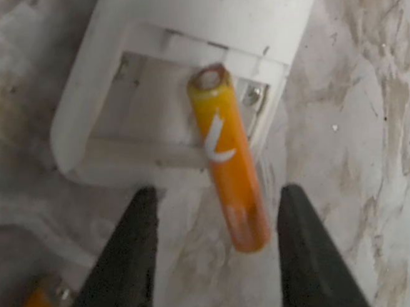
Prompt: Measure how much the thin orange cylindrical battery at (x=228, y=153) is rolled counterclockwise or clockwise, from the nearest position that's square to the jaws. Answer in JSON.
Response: {"direction": "counterclockwise", "degrees": 14}

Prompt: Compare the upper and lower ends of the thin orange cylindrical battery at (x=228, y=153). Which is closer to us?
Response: the upper end

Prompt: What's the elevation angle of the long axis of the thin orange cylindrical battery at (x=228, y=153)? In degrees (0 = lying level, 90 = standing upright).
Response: 9°

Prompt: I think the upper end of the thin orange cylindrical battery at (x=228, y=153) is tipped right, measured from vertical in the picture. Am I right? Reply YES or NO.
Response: NO

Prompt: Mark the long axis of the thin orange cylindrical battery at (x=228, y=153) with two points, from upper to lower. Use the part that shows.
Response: (x=205, y=67) and (x=255, y=251)

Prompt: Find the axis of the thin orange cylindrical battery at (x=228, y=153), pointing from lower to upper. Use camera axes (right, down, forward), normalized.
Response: [-0.26, -0.76, -0.59]

